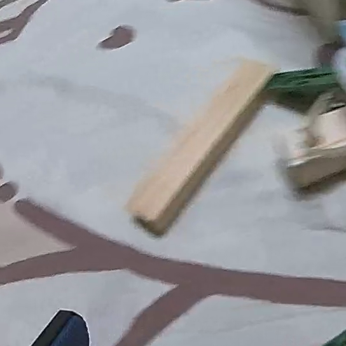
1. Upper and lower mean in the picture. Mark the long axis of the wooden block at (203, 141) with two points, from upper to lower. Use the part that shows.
(266, 61) and (142, 223)
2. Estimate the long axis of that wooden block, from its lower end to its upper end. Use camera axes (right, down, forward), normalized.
x=0.58, y=-0.77, z=0.26
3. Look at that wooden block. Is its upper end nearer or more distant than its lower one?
more distant
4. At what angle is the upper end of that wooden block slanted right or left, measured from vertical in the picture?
37° right
